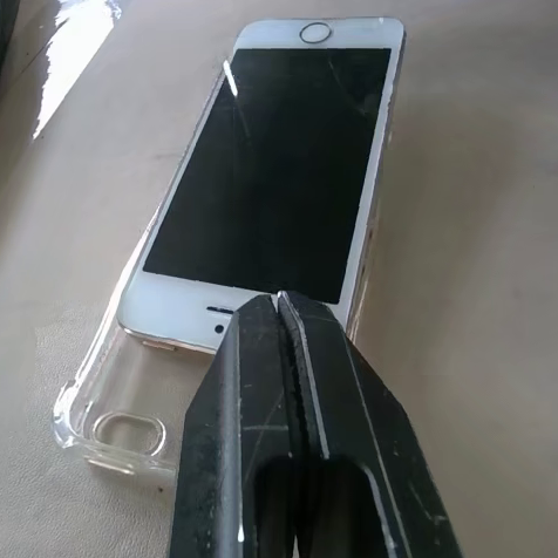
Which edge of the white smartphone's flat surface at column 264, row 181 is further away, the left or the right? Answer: Left
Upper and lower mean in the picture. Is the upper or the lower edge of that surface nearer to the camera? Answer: Lower
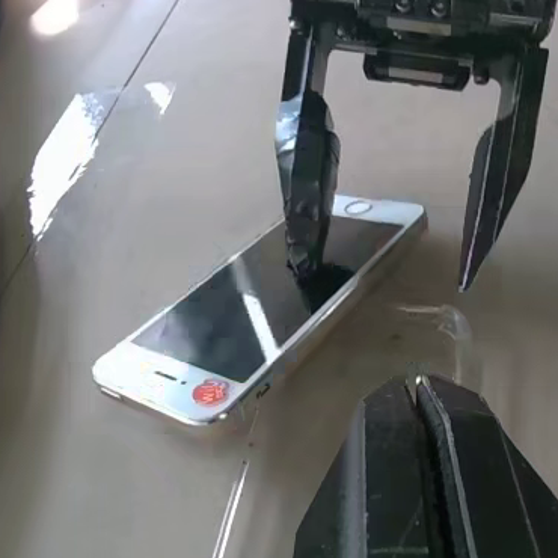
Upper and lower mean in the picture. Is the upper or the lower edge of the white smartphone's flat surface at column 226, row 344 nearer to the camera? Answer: Lower
